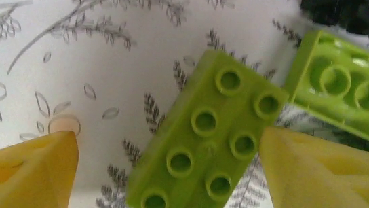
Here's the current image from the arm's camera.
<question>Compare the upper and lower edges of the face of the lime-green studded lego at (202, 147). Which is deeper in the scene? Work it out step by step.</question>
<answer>Normal (right, down, forward): x=0.11, y=0.22, z=-0.97
Result: lower</answer>
